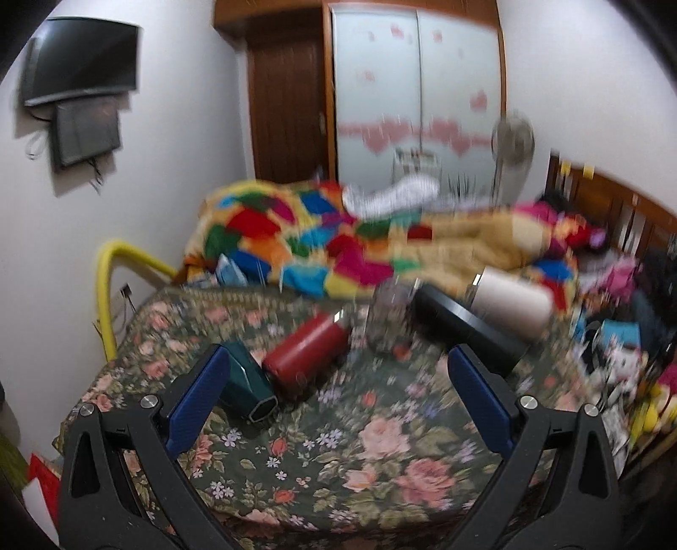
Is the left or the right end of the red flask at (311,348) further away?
right
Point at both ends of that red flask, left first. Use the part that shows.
(273,382) and (349,314)
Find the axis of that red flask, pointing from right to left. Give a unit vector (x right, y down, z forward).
[-0.63, 0.49, -0.60]
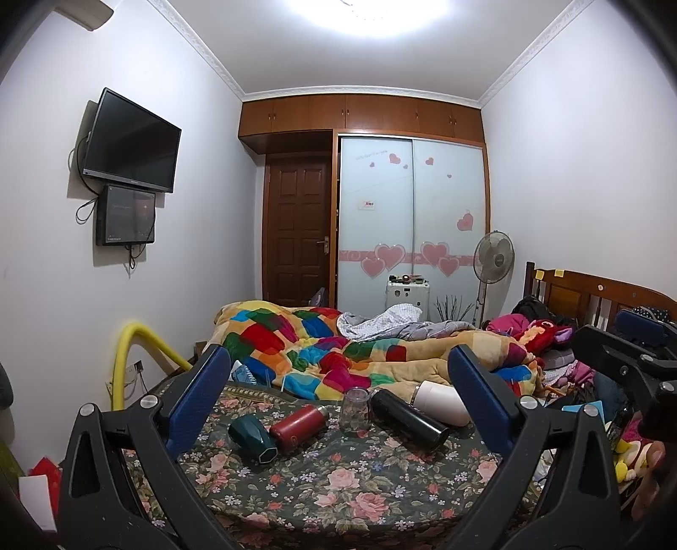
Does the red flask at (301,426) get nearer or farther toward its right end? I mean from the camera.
farther
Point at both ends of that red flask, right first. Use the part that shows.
(326,407) and (275,443)
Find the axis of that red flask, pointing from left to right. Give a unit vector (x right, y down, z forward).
[0.62, -0.19, 0.76]
